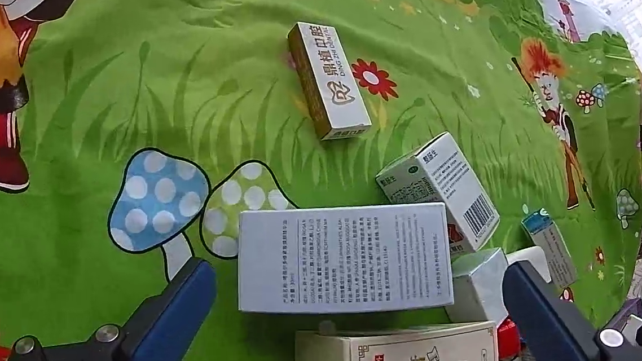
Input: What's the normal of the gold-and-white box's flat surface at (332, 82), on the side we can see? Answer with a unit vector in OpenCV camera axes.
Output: [0.44, -0.32, -0.84]
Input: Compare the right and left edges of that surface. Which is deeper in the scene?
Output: Right.
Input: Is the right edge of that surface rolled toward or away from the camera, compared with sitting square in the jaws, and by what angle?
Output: 31° away.
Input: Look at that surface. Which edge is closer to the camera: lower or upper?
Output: Lower.
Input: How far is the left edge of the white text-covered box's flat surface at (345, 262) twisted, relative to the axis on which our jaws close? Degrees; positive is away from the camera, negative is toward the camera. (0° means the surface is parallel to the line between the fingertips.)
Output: 2
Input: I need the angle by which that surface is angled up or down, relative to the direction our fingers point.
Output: 37° up.
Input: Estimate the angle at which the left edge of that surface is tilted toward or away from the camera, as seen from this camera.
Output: 3° away.
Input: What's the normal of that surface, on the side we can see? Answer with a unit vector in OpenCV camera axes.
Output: [-0.12, -0.31, -0.94]
